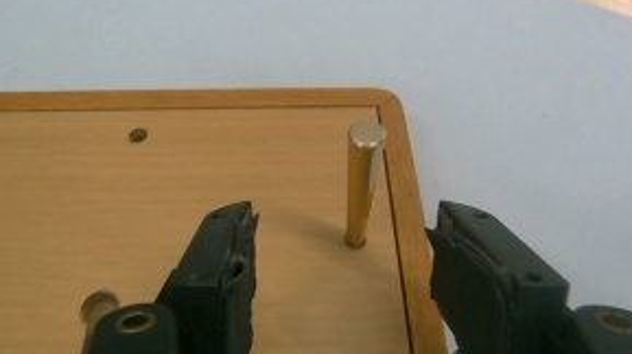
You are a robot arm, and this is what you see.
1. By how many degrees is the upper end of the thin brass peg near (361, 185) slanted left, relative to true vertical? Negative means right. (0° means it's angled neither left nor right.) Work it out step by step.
Ends: upper (368, 121); lower (354, 248)
Axis, lower to upper (right, down, forward): [-0.01, -0.63, -0.78]
Up: [0.02, -0.60, -0.80]
Result: 2
